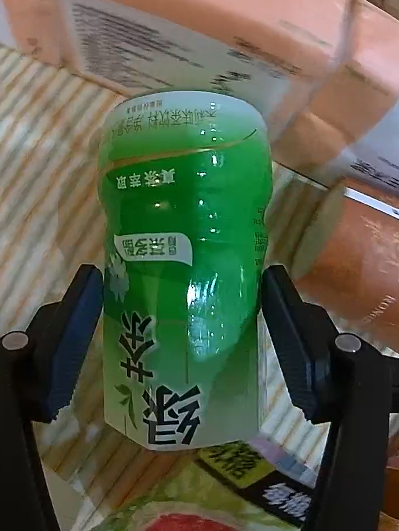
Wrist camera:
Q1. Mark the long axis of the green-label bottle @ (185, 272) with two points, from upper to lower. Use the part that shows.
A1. (189, 91) and (180, 450)

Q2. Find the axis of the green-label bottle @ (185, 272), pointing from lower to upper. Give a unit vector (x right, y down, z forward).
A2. [0.02, -1.00, -0.06]

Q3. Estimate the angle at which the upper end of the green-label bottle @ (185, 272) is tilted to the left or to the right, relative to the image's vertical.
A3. right by 1°

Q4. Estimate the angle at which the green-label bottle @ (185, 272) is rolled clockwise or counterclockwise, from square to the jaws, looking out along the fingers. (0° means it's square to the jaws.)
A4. CW by 1°

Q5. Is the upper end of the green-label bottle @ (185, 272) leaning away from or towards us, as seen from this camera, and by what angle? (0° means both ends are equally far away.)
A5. towards by 6°

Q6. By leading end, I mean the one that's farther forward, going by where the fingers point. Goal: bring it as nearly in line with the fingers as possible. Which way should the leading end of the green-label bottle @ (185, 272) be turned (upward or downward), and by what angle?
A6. turn it down by 65°

